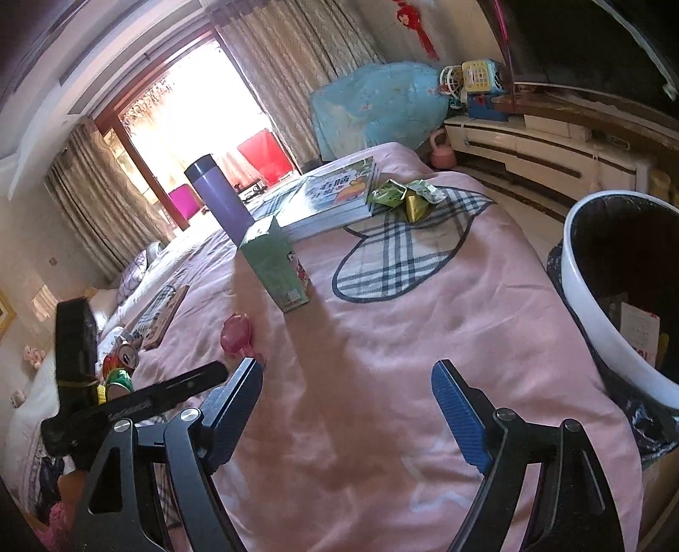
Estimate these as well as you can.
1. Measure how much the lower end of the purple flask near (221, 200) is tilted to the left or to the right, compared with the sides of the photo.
32 degrees right
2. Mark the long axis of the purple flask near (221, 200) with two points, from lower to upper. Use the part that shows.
(248, 240) and (196, 160)
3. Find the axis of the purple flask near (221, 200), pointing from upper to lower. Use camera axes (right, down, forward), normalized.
[0.40, 0.74, 0.55]
